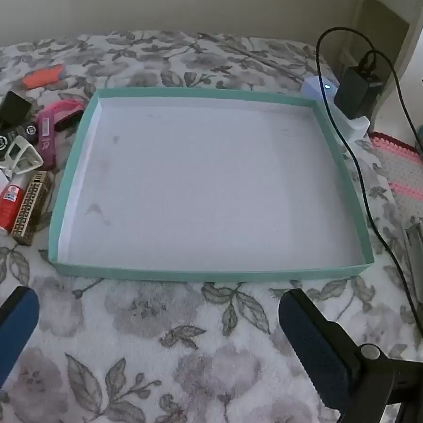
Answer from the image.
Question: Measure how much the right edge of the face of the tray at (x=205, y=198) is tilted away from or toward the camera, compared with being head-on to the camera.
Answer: Away by 7 deg

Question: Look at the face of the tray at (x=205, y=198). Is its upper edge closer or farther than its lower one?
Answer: Farther

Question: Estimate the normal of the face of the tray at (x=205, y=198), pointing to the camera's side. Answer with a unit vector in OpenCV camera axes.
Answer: (0.12, -0.51, -0.85)

